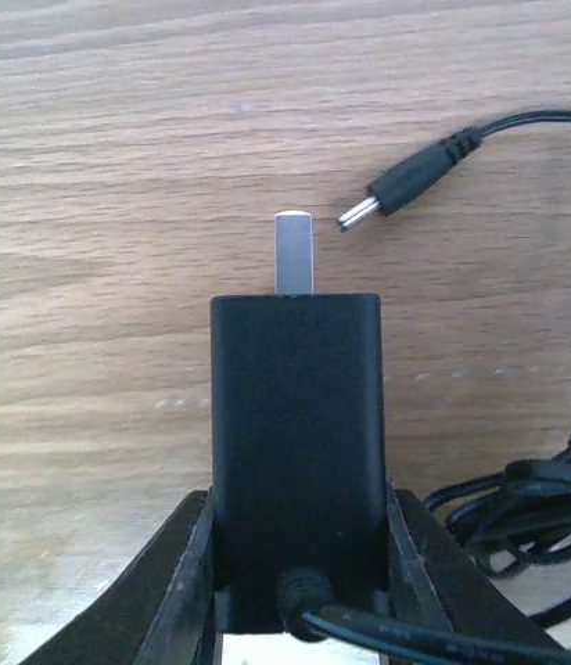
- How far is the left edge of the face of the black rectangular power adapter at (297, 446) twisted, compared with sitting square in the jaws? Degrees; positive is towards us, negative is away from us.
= 1
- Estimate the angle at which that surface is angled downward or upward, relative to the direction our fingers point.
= 34 degrees upward
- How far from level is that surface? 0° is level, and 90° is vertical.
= 8 degrees
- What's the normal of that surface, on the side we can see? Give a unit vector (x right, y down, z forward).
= [-0.01, -0.13, -0.99]
